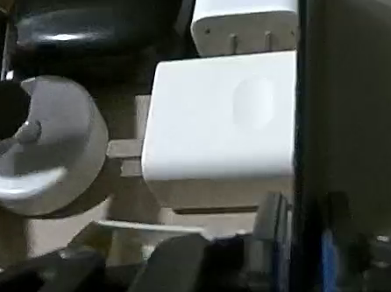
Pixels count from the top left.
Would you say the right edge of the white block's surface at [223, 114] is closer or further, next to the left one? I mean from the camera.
Closer.
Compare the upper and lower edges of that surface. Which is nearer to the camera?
Lower.
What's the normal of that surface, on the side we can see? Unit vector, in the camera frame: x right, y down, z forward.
[-0.26, -0.52, -0.81]
